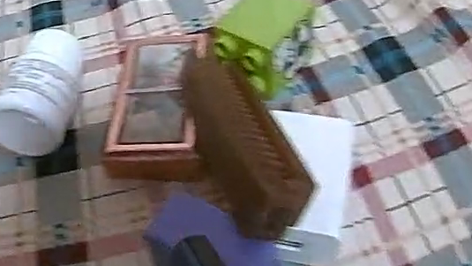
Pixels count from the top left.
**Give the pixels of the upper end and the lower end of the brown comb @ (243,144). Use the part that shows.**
(198,54) and (283,235)

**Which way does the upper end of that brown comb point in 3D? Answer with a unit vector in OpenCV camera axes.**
x=-0.27, y=-0.55, z=0.79

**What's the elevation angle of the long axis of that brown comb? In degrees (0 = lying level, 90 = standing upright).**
12 deg

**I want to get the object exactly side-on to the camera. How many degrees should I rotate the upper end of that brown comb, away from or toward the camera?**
turn it 53 deg toward the camera

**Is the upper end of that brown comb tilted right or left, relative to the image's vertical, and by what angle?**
25 deg left

